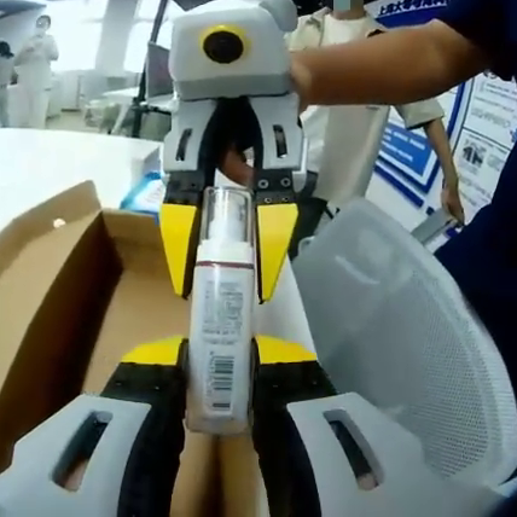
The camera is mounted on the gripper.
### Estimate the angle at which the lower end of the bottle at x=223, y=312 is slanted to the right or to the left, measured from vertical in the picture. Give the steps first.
Ends: lower x=217, y=434; upper x=229, y=187
Result: 3° left

